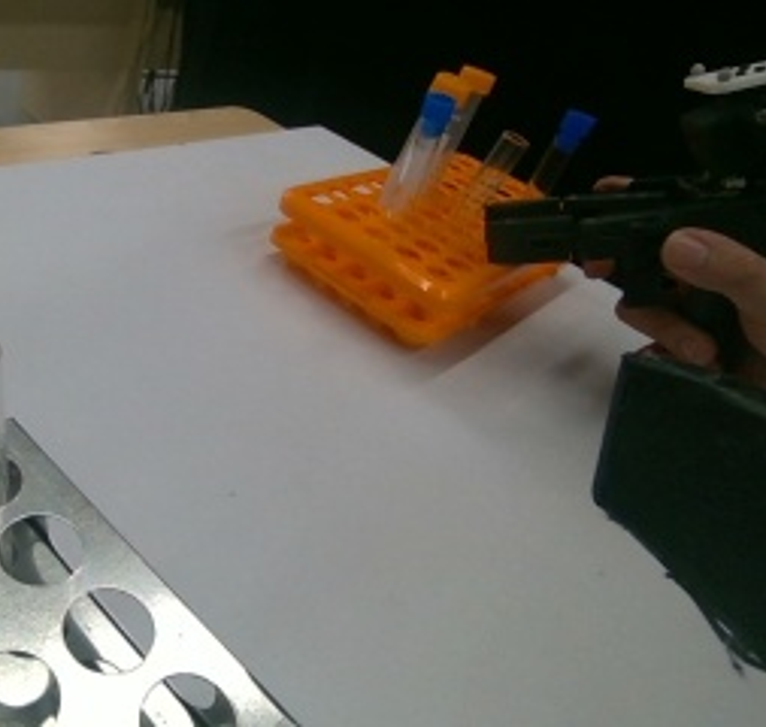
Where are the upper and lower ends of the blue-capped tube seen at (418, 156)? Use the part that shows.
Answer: (448, 94) and (391, 213)
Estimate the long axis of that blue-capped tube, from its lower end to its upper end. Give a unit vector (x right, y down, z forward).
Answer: (0.32, -0.51, -0.80)
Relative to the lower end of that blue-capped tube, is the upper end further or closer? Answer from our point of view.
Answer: Closer
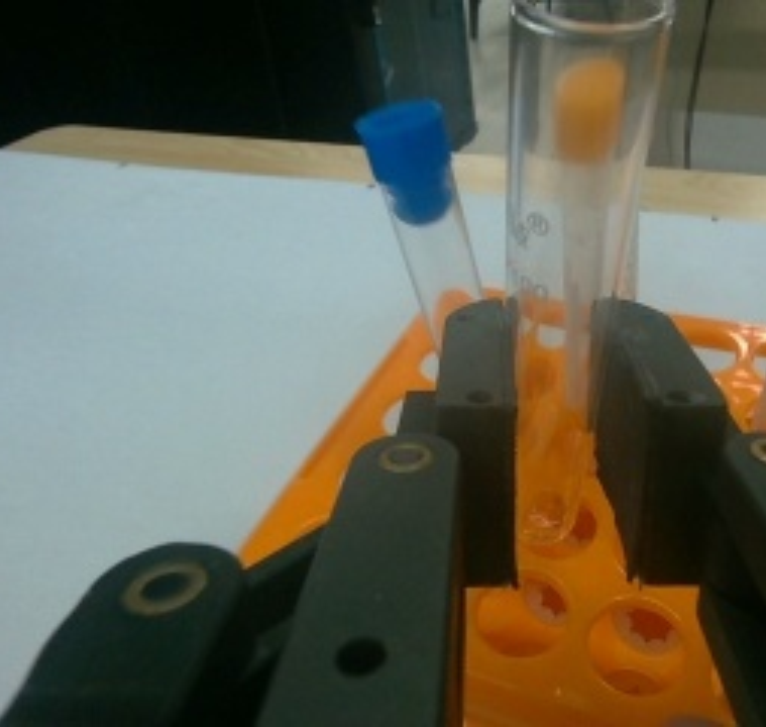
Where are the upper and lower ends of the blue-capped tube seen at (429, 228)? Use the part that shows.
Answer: (394, 104) and (462, 343)
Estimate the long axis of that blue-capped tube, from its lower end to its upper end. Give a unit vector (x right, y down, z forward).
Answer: (-0.29, -0.75, -0.59)
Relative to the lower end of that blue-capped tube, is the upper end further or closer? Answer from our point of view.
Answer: Closer
